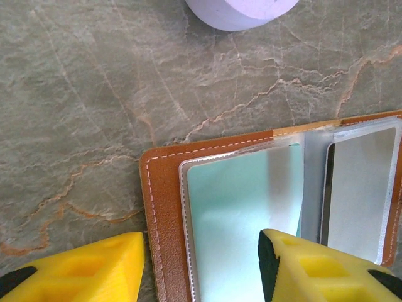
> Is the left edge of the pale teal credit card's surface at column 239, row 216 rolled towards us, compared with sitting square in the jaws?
Yes
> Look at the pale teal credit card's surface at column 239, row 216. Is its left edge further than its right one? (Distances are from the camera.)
No
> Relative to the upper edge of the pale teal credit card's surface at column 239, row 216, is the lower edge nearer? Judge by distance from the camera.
No
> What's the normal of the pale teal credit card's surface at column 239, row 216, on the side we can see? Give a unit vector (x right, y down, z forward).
[0.39, 0.21, -0.89]
